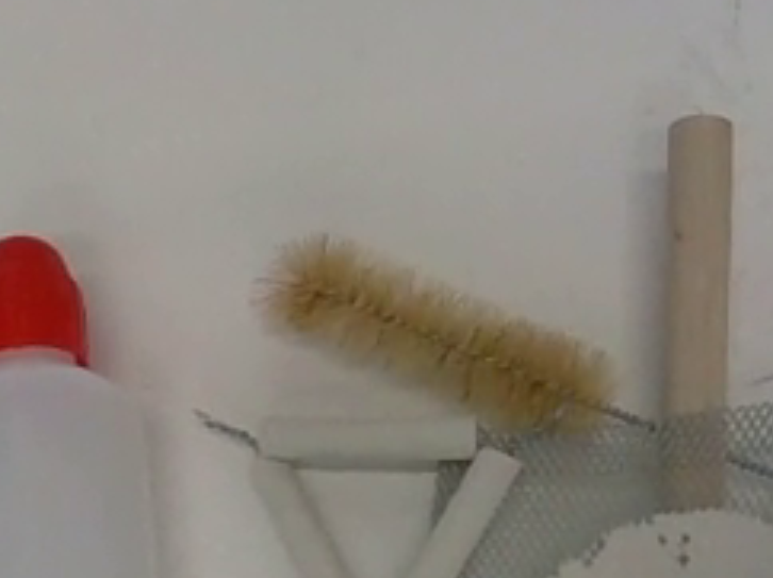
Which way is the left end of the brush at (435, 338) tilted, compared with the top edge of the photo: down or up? up
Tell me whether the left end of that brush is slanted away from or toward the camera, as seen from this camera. away from the camera
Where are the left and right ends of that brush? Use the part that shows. (273, 265) and (602, 415)
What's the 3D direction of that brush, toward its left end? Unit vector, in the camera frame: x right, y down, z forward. [-0.86, -0.40, 0.33]
